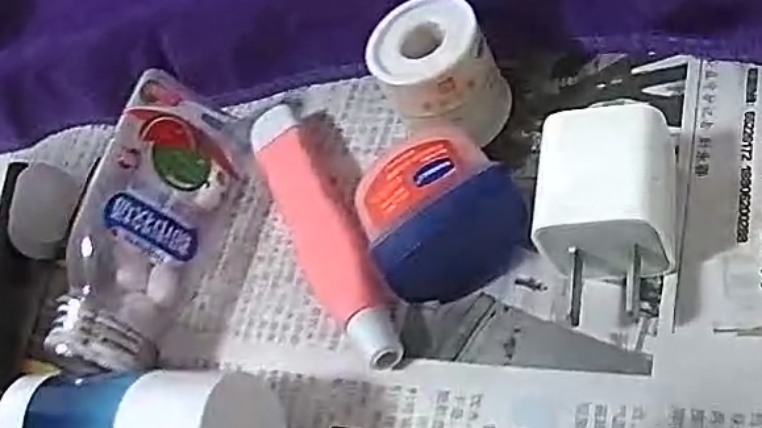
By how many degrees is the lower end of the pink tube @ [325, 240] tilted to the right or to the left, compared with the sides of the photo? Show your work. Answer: Ends: lower [393, 366]; upper [264, 111]
Result: 27 degrees to the right
